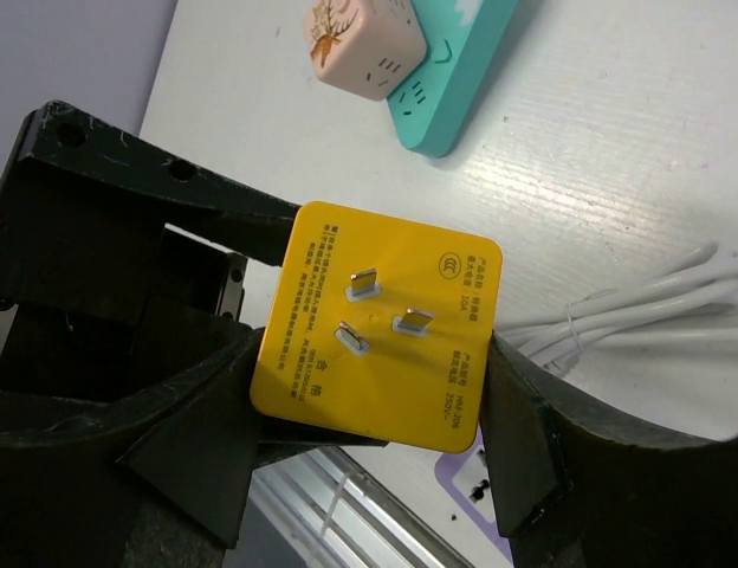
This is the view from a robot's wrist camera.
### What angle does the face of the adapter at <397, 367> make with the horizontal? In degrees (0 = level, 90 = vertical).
39°

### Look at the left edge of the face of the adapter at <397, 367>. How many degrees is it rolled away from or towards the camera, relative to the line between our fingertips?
towards by 4°

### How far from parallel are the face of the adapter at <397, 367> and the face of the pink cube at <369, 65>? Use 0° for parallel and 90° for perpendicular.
84°

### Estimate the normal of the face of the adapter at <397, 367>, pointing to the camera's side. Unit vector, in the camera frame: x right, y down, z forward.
[0.02, -0.25, -0.97]

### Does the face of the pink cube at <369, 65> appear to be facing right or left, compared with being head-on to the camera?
right

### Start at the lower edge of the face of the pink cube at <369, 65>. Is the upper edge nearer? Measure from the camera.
yes

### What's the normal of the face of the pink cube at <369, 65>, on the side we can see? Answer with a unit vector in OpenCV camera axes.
[0.26, 0.91, -0.33]

